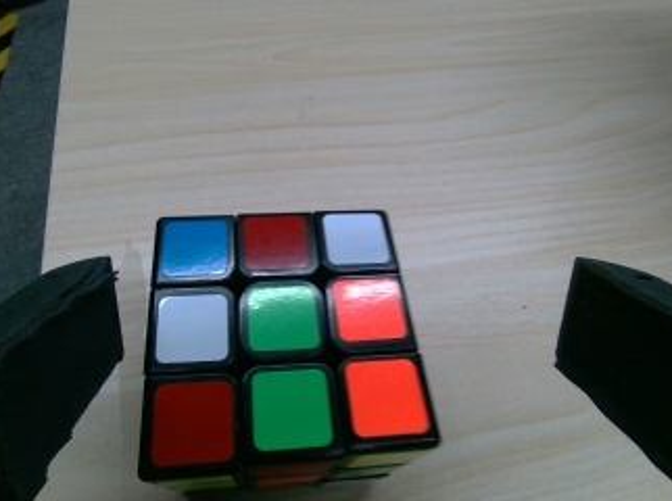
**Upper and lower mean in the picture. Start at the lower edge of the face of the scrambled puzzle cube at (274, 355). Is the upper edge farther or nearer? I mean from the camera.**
Farther

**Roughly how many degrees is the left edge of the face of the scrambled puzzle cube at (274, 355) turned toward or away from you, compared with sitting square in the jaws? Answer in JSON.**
{"direction": "toward", "degrees": 4}

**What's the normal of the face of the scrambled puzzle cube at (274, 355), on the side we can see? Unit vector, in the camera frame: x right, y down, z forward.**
x=0.13, y=-0.52, z=-0.84

